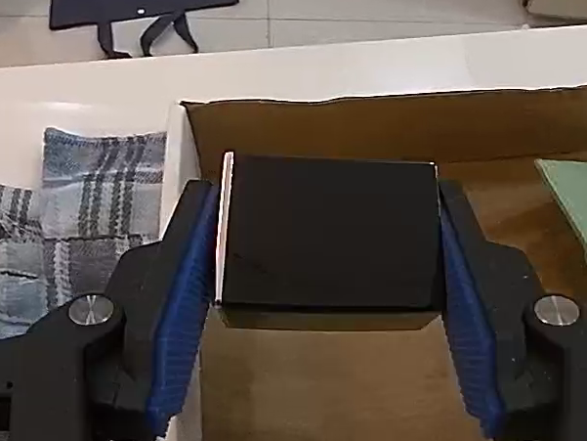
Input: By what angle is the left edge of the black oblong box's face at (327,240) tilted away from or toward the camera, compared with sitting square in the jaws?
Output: 0 deg
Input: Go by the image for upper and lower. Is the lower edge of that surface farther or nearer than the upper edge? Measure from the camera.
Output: nearer
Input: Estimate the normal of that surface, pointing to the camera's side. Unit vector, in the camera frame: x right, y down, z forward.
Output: x=-0.03, y=-0.39, z=-0.92
